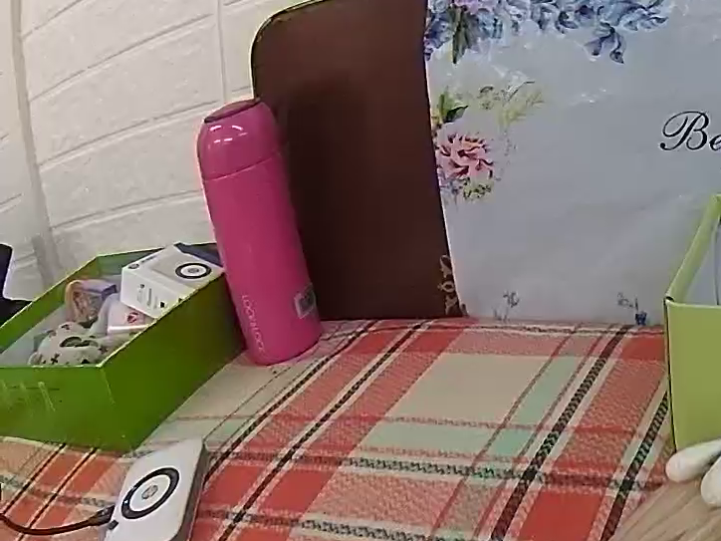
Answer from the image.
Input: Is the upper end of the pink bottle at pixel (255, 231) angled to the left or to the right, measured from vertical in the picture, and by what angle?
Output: 13 degrees to the left
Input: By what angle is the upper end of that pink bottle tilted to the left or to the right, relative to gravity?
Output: 0 degrees
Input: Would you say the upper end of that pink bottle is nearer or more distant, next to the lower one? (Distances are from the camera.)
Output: nearer
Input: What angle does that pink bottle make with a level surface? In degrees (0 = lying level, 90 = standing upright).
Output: 89 degrees
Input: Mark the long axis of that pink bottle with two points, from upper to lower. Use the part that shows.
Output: (230, 103) and (289, 358)
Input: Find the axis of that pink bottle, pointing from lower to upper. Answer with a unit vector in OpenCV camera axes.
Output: (-0.24, -0.91, -0.34)
